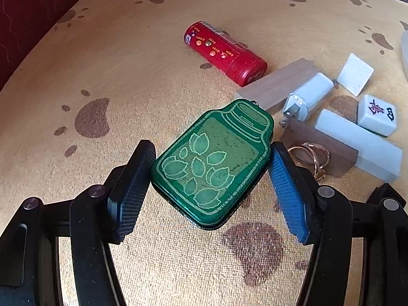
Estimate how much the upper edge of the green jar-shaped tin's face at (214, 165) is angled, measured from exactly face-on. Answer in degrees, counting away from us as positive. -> 18
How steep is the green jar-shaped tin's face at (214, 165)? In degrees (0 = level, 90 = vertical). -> 6°
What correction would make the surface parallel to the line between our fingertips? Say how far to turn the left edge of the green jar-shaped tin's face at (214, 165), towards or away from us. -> 0°
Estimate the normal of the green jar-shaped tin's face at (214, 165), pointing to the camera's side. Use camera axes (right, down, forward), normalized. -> (-0.01, -0.36, -0.93)
